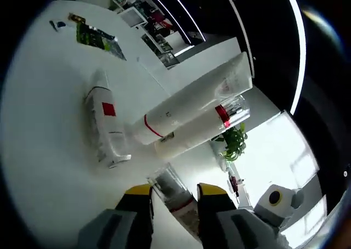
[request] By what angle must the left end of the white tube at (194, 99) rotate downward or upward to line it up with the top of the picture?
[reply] turn it 32° up
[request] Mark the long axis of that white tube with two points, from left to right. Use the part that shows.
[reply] (136, 139) and (253, 65)
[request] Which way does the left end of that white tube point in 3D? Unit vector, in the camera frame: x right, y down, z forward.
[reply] (-0.82, 0.51, 0.27)
